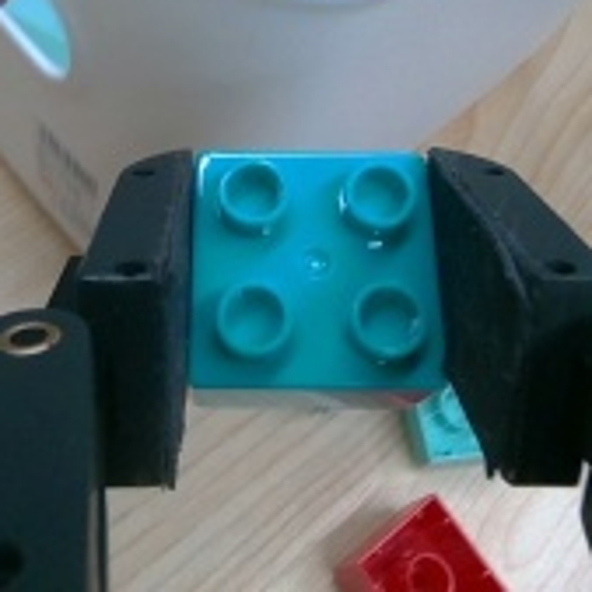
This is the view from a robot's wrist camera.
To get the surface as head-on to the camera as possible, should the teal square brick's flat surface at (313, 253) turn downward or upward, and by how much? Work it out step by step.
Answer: Normal (right, down, forward): [0.07, -0.20, -0.98]
Result: turn it down by 15 deg
